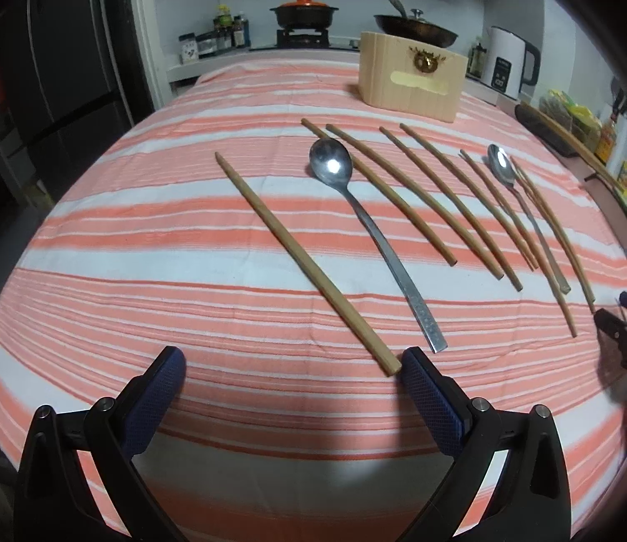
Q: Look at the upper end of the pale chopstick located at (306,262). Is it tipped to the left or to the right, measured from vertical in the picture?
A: left
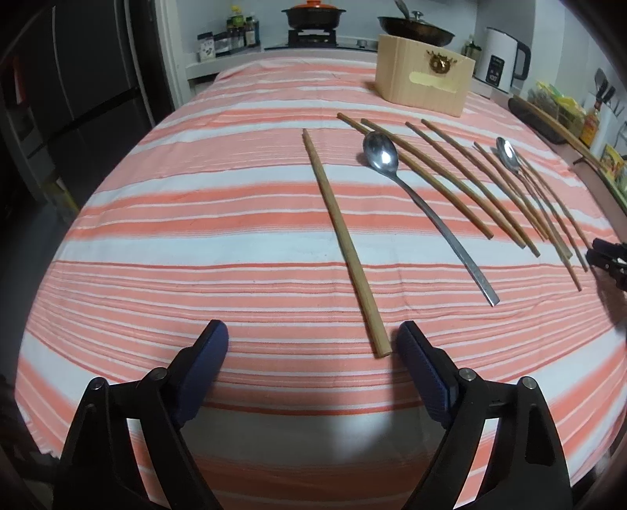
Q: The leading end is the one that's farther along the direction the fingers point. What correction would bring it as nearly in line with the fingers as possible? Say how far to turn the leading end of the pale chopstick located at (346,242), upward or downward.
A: turn it down by 38 deg
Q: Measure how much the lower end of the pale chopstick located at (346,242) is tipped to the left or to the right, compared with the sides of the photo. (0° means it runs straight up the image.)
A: right by 20 deg
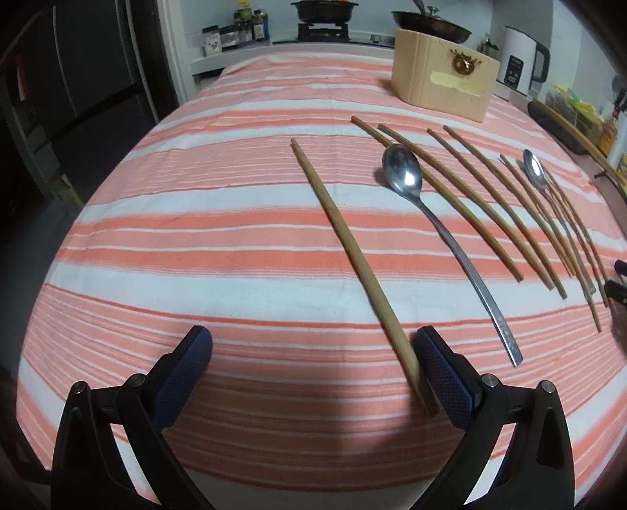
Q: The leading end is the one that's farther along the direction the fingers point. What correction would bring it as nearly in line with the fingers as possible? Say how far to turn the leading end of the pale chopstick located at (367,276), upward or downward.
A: turn it down by 39 deg
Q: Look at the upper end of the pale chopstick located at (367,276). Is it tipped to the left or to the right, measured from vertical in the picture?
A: left
